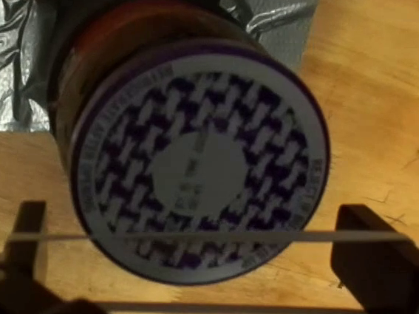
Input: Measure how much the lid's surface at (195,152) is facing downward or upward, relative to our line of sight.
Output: 23 degrees down
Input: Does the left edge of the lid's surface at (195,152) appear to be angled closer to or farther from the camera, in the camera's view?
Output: closer
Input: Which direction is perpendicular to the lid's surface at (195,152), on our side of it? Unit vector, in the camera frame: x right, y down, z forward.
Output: [0.25, 0.39, -0.88]
